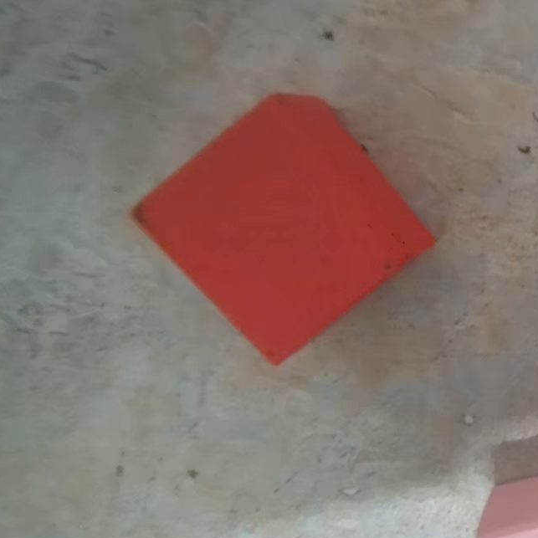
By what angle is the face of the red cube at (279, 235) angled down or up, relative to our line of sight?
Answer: down by 12°
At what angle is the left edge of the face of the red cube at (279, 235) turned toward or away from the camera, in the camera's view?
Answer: away by 30°
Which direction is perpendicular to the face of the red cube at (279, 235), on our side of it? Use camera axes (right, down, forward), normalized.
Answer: [-0.50, 0.23, -0.83]
